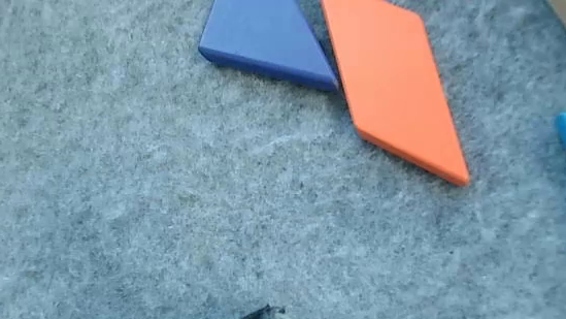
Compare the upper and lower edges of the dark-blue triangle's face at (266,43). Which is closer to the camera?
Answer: the lower edge
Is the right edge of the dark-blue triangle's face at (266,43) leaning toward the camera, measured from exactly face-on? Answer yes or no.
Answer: yes
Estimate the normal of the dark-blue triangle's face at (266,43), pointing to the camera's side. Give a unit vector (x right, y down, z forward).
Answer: (-0.29, -0.23, -0.93)
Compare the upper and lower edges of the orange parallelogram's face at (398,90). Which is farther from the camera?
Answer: the upper edge
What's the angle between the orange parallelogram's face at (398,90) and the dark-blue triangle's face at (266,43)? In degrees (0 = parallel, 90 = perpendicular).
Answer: 2 degrees
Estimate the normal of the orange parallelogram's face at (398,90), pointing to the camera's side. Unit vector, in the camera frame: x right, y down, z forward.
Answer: (-0.27, -0.25, -0.93)
